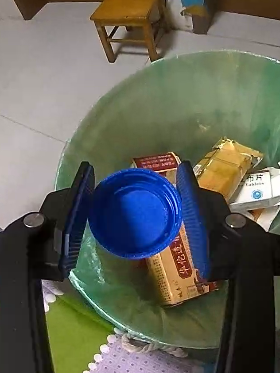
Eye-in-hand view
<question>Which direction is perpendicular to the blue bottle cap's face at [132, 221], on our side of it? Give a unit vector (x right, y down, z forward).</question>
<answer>[0.01, -0.18, -0.98]</answer>
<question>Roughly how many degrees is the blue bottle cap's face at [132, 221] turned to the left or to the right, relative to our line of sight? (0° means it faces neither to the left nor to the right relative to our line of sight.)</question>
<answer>To the left by 1 degree</answer>
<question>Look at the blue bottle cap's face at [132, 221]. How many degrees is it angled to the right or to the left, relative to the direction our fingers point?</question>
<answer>To the left by 2 degrees</answer>
